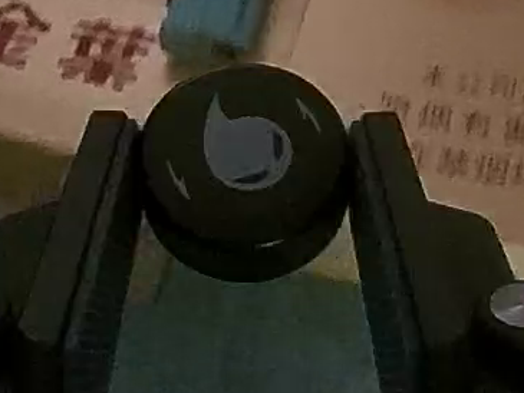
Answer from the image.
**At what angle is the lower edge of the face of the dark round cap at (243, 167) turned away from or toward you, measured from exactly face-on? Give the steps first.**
Normal (right, down, forward): (-0.03, -0.39, -0.92)
Result: toward me by 25°

